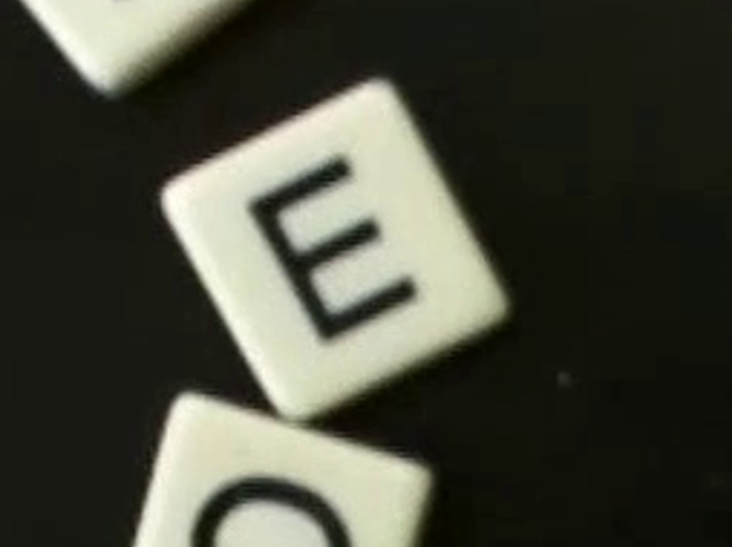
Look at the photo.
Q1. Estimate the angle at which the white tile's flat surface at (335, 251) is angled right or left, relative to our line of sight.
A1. Left by 12°.

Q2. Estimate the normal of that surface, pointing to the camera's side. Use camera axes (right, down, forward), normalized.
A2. (-0.20, -0.05, -0.98)

